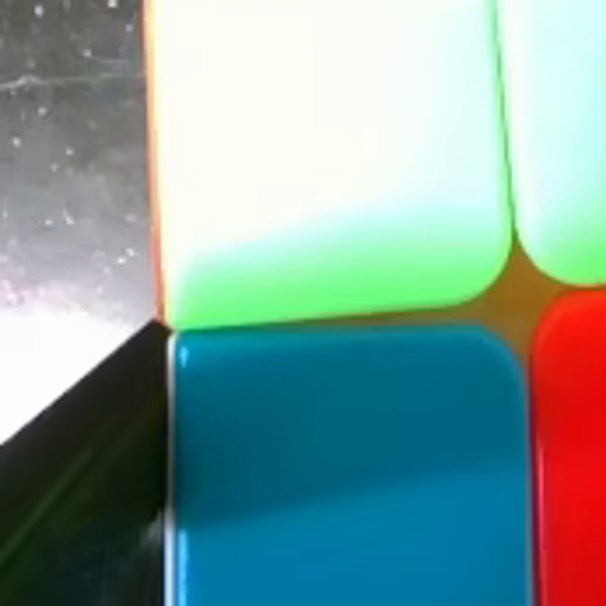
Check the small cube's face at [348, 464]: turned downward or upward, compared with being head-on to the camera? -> down
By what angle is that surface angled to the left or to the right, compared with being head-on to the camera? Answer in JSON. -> {"direction": "left", "degrees": 6}
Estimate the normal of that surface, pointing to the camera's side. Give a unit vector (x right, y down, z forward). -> [-0.14, 0.16, -0.98]
